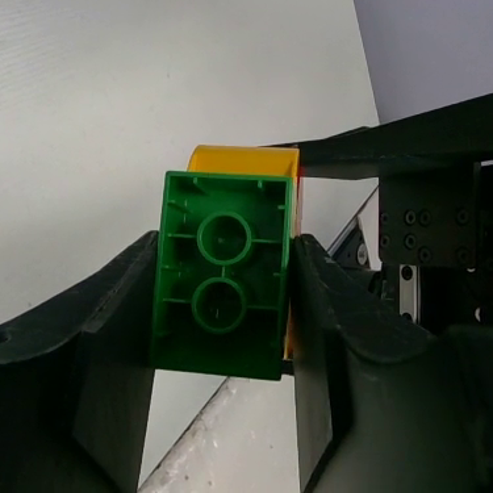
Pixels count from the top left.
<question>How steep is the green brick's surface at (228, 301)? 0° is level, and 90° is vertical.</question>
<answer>54°.</answer>
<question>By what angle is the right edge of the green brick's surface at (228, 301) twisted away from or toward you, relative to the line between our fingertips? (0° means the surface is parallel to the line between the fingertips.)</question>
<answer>0°.</answer>
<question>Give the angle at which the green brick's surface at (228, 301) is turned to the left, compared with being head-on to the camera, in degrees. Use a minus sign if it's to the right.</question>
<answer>2</answer>
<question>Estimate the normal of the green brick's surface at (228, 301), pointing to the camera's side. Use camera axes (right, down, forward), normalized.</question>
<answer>[0.00, -0.15, -0.99]</answer>
